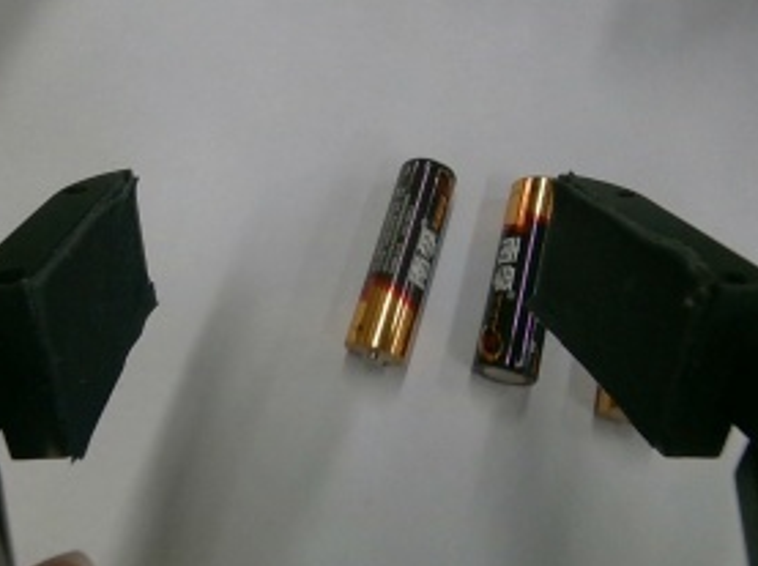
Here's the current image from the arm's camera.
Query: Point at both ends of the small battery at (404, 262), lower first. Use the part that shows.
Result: (376, 362) and (432, 160)
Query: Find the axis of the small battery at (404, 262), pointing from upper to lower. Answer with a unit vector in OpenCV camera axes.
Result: x=-0.26, y=0.90, z=-0.34
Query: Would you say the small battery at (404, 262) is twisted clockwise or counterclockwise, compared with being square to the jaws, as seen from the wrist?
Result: CW
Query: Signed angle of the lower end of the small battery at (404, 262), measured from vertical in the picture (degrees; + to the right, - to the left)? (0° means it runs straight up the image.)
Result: -15
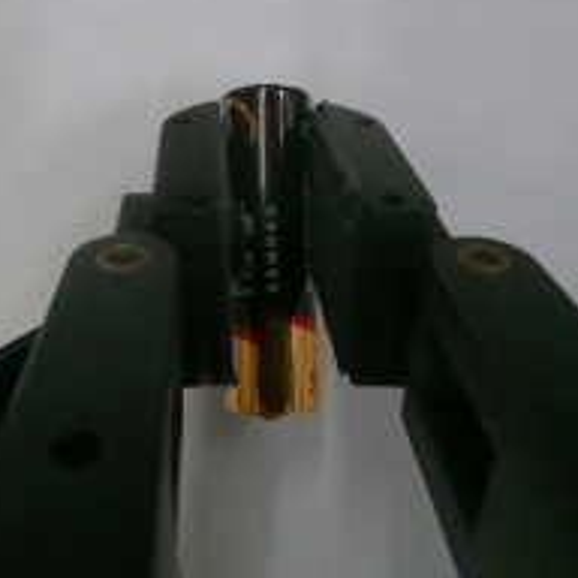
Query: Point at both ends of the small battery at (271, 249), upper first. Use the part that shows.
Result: (263, 85) and (278, 417)
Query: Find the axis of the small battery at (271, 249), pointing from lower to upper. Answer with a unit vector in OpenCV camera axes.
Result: x=-0.04, y=-1.00, z=-0.01
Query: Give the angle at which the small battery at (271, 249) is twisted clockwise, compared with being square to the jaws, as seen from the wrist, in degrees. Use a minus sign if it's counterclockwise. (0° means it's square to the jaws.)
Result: -2
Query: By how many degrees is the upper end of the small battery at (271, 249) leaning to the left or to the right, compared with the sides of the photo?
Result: 3 degrees left
